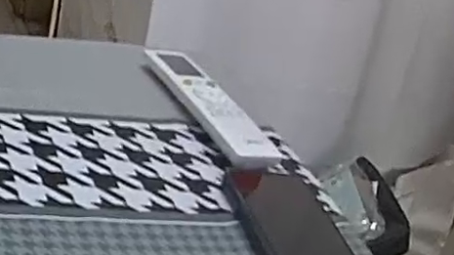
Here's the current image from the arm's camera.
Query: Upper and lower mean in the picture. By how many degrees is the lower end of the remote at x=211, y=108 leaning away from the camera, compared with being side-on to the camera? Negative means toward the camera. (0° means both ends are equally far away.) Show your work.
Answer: Ends: lower x=271, y=175; upper x=147, y=44
Axis, upper to lower (right, down, forward): (0.51, 0.50, -0.70)
Result: -48
